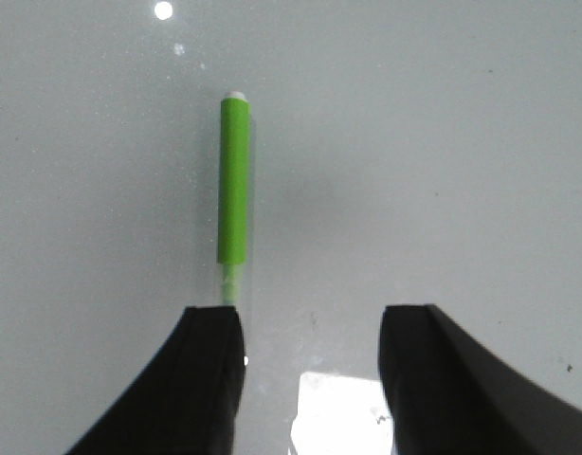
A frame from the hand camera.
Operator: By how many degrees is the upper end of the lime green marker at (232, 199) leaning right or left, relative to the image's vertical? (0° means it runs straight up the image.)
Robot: right by 2 deg
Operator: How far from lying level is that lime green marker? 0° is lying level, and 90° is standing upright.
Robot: 6 deg
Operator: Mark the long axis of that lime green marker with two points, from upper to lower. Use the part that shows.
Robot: (235, 92) and (229, 304)
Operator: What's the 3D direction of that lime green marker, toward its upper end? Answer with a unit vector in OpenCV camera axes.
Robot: (0.03, -1.00, -0.03)
